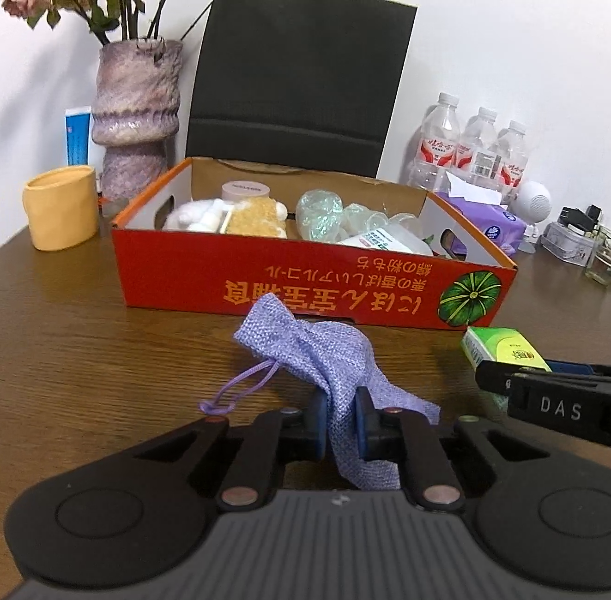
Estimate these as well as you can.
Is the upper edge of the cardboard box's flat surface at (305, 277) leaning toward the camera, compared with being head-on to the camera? yes
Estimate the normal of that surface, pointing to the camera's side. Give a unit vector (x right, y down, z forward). x=0.05, y=0.61, z=-0.79
